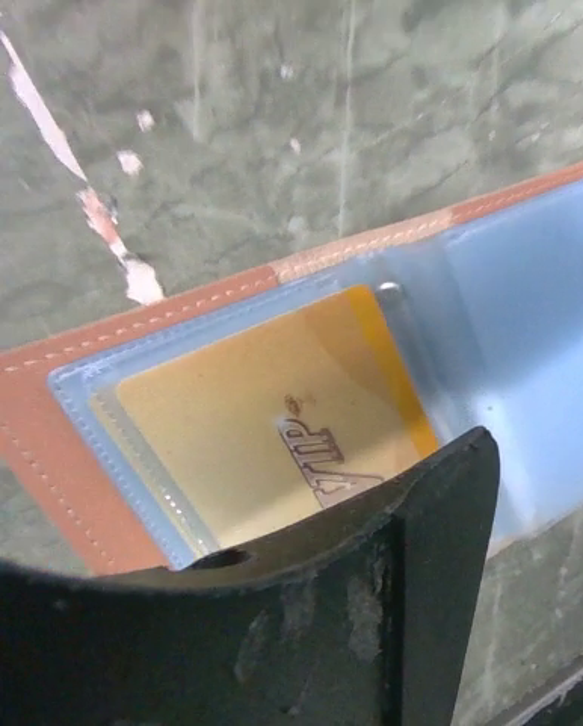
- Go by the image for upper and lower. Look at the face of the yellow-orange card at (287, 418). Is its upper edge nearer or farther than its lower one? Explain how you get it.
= Normal (right, down, forward): [0.05, 0.26, -0.97]
Result: nearer
